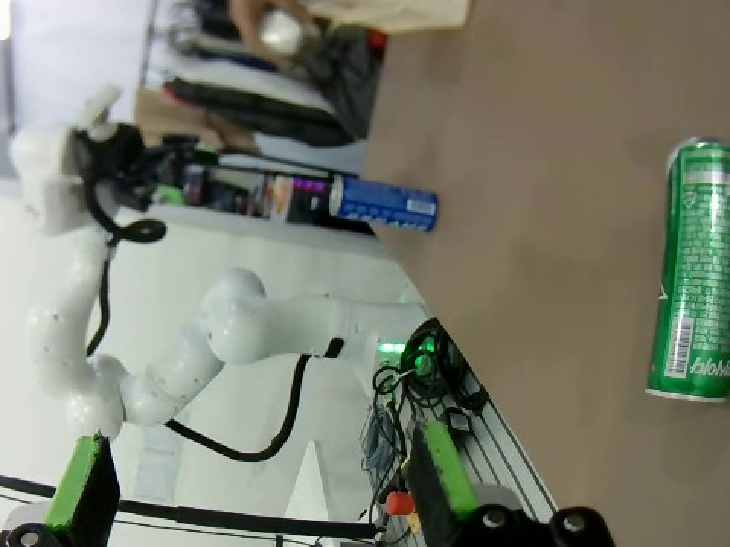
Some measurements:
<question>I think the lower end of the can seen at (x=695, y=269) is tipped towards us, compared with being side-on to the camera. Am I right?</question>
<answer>Yep</answer>
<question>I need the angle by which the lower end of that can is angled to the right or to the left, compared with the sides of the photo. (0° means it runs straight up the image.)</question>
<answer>2 degrees to the left</answer>
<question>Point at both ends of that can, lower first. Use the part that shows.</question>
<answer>(x=683, y=399) and (x=692, y=139)</answer>
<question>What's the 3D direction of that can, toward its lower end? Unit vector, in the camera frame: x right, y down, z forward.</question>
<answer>[-0.13, 0.99, -0.11]</answer>
